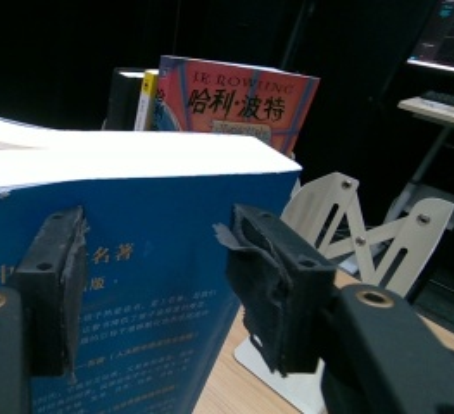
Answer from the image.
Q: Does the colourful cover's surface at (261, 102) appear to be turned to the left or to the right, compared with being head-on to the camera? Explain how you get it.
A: Normal (right, down, forward): (0.47, 0.48, -0.74)
Result: Right.
